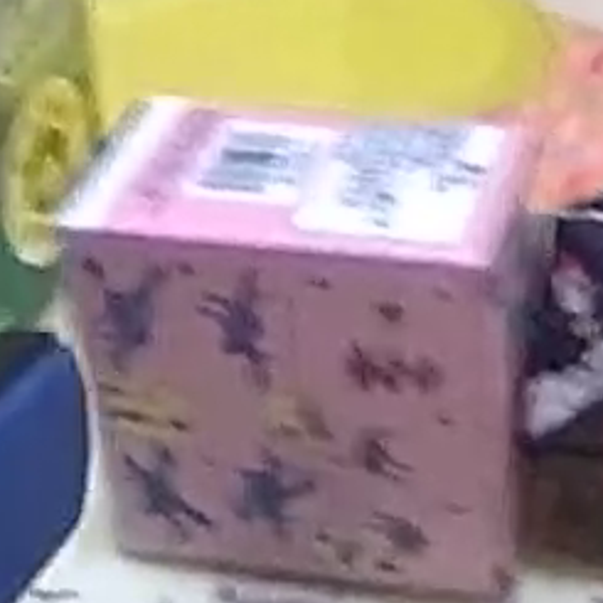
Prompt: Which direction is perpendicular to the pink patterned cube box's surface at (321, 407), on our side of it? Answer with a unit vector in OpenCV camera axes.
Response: (-0.31, 0.52, -0.79)

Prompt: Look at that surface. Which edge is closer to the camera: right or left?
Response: the right edge

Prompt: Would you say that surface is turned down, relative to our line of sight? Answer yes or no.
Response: yes

